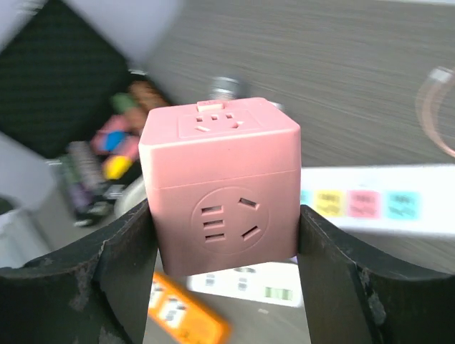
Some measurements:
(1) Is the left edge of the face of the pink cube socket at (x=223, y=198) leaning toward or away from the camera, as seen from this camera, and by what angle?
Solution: 4 degrees toward the camera.
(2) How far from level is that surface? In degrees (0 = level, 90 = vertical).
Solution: 56 degrees.
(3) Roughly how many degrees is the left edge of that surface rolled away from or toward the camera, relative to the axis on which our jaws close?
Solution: 6 degrees toward the camera.
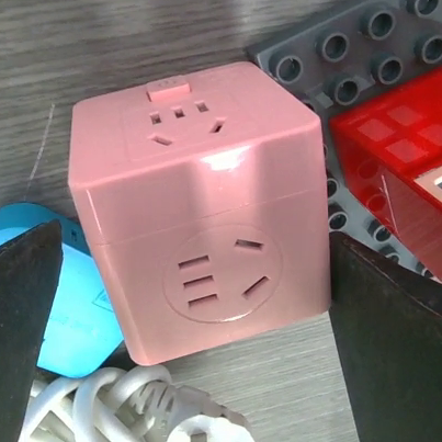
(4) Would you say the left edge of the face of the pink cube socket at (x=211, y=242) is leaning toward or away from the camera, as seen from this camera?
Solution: Toward the camera.
